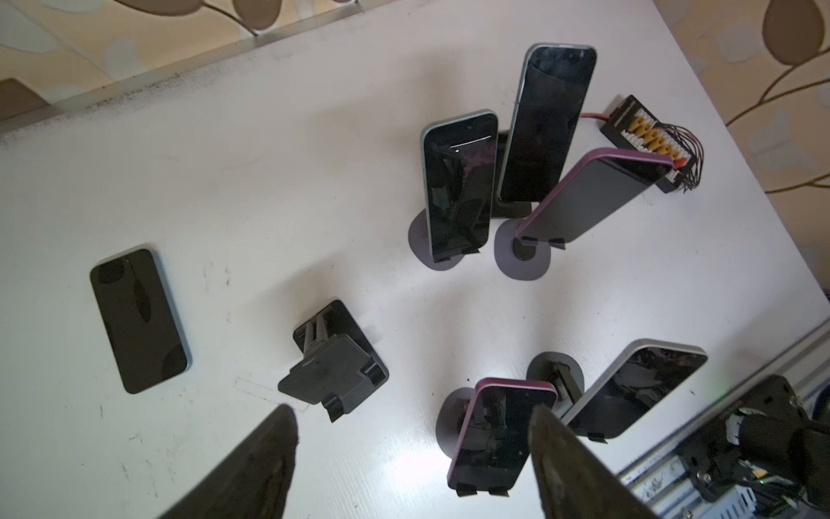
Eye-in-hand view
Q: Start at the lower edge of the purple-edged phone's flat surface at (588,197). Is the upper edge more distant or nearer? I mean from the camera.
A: nearer
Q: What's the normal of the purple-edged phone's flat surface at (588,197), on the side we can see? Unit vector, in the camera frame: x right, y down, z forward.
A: [-0.04, 0.93, -0.35]
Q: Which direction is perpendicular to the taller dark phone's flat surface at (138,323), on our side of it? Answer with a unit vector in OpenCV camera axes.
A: [0.08, -0.13, -0.99]
